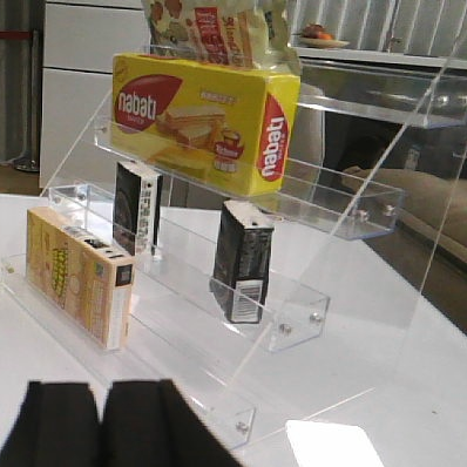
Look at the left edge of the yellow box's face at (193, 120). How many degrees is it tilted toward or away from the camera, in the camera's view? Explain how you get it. Normal (right, down, forward): x=-0.69, y=0.15, z=-0.71
Result: 47° away from the camera
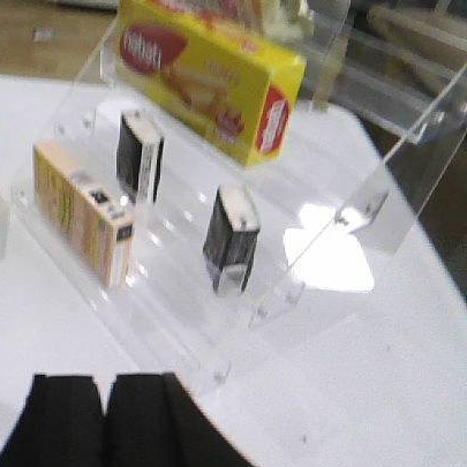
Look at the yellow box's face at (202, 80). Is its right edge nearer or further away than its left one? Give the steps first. Normal (right, down, forward): x=-0.72, y=0.32, z=-0.61
Result: Nearer
